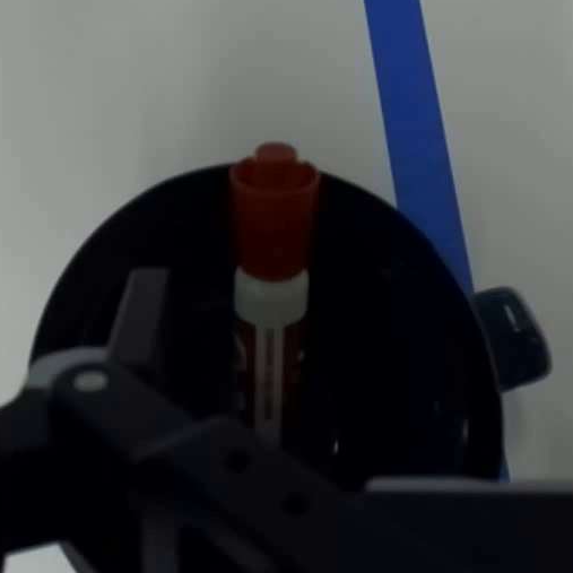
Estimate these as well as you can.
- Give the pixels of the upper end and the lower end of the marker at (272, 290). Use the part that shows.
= (277, 142) and (266, 442)
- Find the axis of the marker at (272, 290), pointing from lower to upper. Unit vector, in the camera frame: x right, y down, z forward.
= x=0.04, y=-0.83, z=-0.56
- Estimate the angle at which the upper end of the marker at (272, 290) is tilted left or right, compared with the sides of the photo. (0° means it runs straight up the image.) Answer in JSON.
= {"direction": "right", "degrees": 2}
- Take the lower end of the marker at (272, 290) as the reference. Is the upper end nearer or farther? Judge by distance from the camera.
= Nearer
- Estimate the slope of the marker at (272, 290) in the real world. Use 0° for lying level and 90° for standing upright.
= 47°
